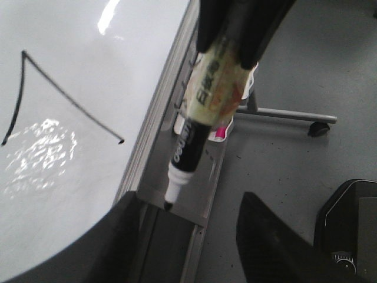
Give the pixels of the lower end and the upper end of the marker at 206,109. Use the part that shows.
165,209 and 250,0

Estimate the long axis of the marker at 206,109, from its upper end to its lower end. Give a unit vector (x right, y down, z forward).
[-0.35, 0.86, 0.39]

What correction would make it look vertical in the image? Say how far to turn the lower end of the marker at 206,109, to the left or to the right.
Turn it to the right by 22°

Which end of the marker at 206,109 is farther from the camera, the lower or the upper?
The lower end

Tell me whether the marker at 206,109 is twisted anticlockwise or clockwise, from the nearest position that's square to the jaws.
Clockwise

